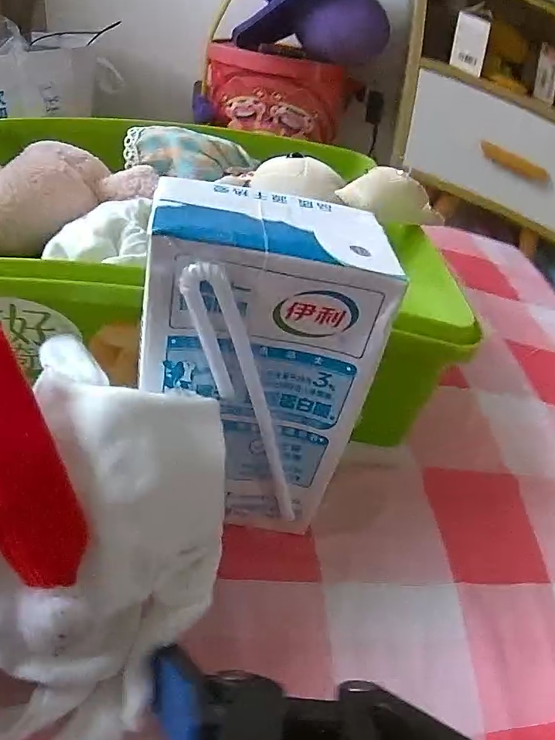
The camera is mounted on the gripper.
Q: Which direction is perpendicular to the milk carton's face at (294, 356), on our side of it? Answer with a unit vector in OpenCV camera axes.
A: (0.07, 0.62, -0.78)
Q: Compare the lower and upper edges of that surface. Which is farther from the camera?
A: Lower
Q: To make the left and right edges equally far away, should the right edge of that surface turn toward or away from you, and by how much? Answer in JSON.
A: {"turn": "toward", "degrees": 7}
